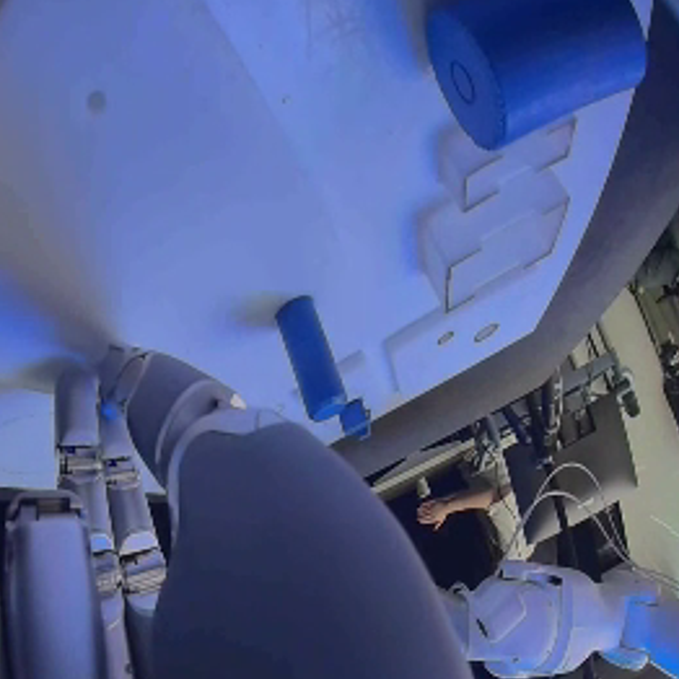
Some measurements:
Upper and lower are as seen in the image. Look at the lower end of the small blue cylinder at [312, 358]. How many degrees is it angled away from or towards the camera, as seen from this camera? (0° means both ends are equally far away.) Towards by 30 degrees.
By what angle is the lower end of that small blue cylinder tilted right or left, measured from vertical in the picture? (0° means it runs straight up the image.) Right by 18 degrees.
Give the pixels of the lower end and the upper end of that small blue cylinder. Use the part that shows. [330, 416] and [292, 300]
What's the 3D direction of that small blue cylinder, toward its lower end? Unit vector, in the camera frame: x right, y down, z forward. x=0.36, y=0.79, z=-0.49
